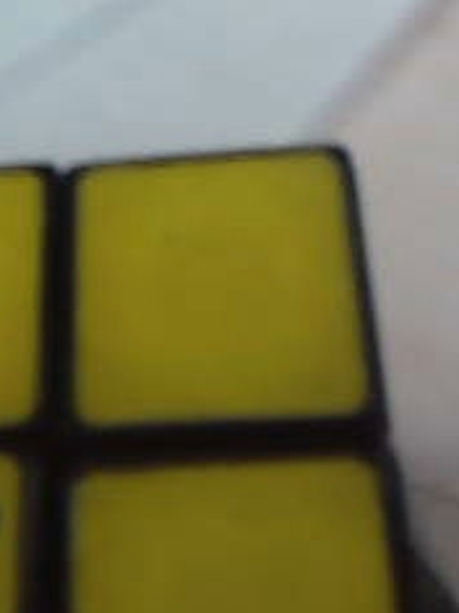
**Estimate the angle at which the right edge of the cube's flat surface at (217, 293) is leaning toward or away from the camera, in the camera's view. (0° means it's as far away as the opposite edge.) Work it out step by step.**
Normal (right, down, forward): x=-0.10, y=-0.41, z=-0.90
Result: 7 degrees toward the camera

